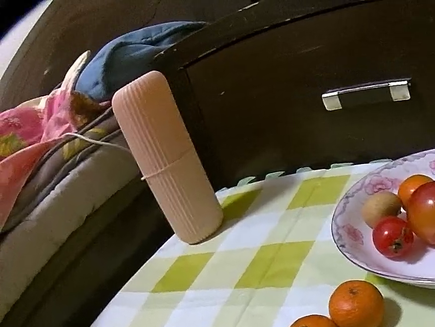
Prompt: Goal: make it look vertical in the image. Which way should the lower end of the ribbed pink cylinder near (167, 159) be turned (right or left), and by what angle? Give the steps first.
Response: Ends: lower (206, 240); upper (135, 79)
Result: Turn it left by 24°

